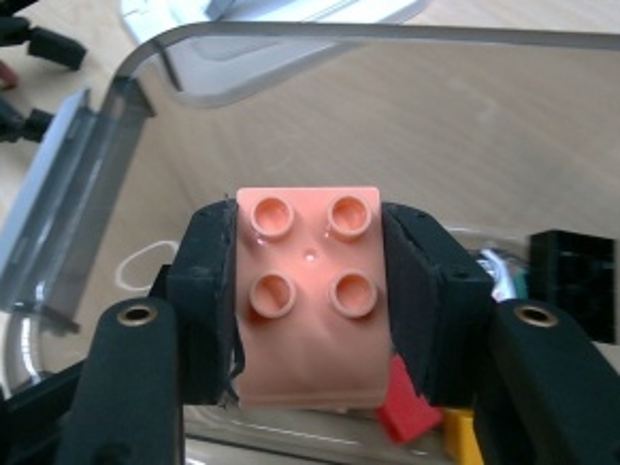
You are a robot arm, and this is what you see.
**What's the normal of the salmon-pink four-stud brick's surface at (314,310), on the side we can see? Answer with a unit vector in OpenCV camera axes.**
[0.03, -0.19, -0.98]

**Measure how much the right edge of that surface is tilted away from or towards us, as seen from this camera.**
away by 2 deg

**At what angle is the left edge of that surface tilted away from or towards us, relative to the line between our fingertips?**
away by 4 deg

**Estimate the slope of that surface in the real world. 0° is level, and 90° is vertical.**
17 deg

